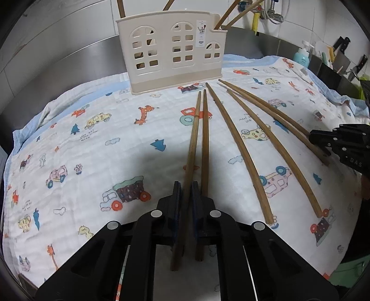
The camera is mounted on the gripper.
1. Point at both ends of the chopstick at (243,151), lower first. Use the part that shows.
(271,224) and (206,82)
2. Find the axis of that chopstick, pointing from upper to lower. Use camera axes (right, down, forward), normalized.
(0.16, 0.79, -0.59)
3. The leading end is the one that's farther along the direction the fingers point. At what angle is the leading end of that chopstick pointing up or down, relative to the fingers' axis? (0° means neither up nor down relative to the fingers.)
38 degrees up.
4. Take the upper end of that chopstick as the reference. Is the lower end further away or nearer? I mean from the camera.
Nearer.
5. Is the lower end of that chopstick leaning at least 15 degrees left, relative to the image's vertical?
No.
